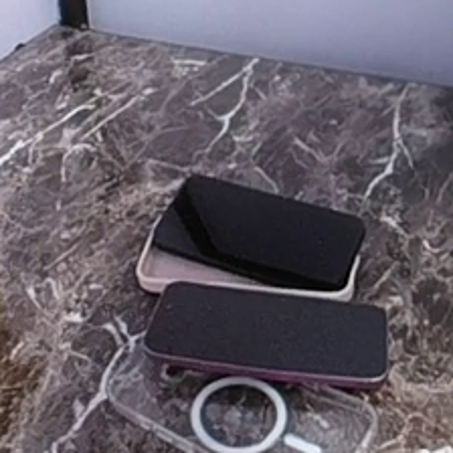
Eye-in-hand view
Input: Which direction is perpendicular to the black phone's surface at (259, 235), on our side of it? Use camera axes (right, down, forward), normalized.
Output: (-0.19, -0.65, -0.73)
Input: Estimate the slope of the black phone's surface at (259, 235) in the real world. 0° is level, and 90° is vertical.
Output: 10°
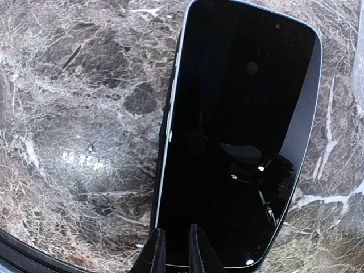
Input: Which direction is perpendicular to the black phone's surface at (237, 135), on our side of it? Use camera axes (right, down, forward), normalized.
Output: (0.05, 0.19, -0.98)
